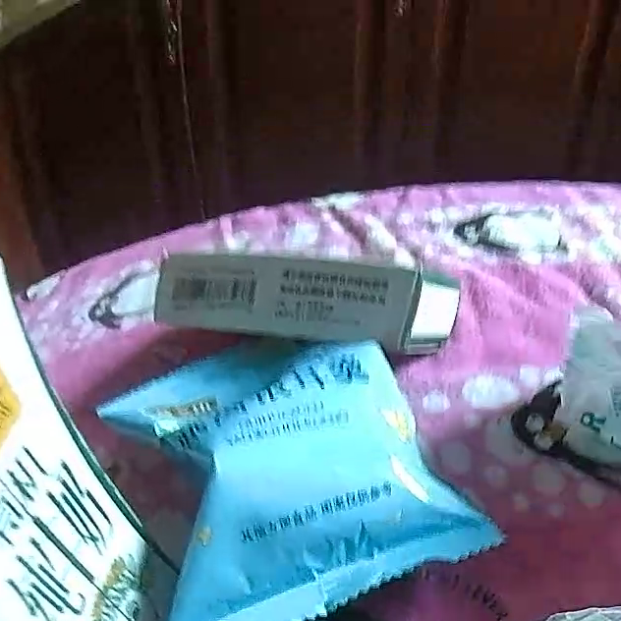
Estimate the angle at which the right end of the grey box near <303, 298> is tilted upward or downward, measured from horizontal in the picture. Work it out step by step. Ends: right <456, 320>; left <152, 291>
Result: 5 deg downward.
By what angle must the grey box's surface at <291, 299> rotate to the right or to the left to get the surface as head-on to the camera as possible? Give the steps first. Normal (right, down, forward): x=-0.47, y=-0.05, z=-0.88
Result: Turn it 30 deg to the right.
